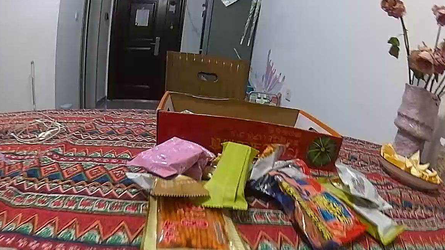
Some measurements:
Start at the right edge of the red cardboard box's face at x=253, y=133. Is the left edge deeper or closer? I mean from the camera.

Closer

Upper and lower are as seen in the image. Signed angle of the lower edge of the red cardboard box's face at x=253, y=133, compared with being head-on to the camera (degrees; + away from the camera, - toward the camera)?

20

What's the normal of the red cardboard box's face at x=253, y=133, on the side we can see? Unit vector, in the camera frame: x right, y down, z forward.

[0.11, 0.30, -0.95]

